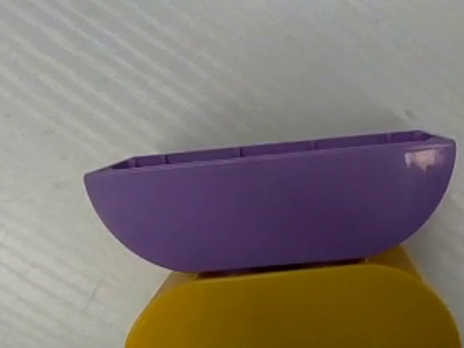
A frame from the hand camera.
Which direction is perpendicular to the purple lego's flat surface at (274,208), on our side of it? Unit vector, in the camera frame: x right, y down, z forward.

x=-0.07, y=0.23, z=-0.97

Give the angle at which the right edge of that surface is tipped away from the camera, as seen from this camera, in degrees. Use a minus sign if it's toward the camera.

-1

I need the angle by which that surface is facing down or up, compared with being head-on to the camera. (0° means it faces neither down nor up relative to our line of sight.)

17° down

